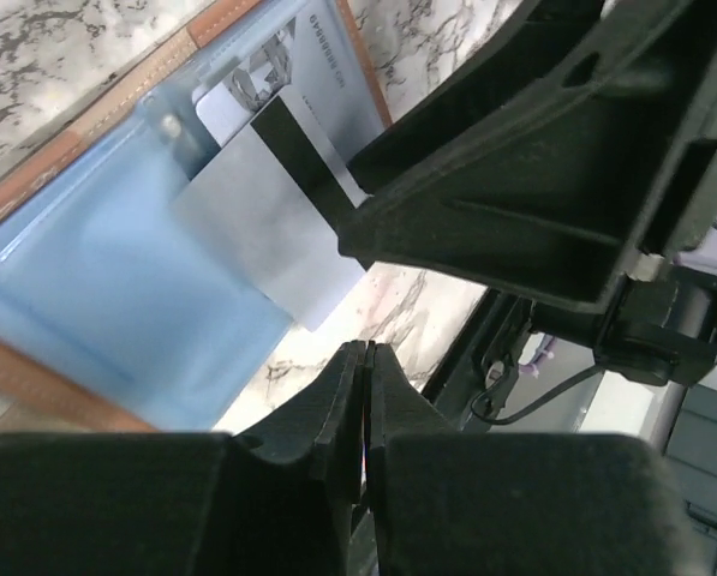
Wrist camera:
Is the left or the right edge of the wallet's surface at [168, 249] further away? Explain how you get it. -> Normal (right, down, forward): (0.71, 0.32, -0.63)
Result: right
